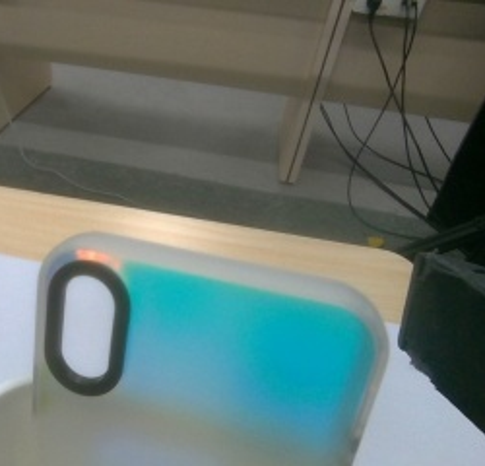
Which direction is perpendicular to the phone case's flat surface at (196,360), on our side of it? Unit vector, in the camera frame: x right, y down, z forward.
x=0.00, y=0.30, z=-0.95
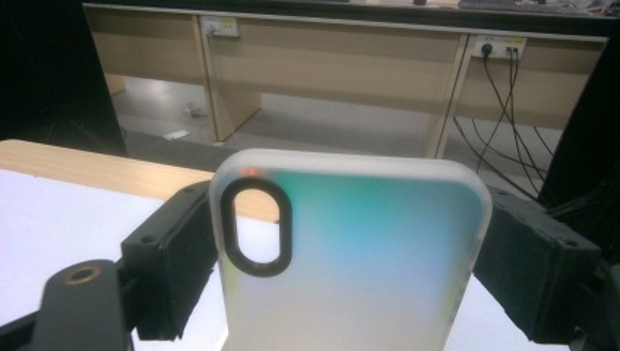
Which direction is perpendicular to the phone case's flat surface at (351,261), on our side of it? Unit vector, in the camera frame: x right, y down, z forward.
x=-0.06, y=0.45, z=-0.89
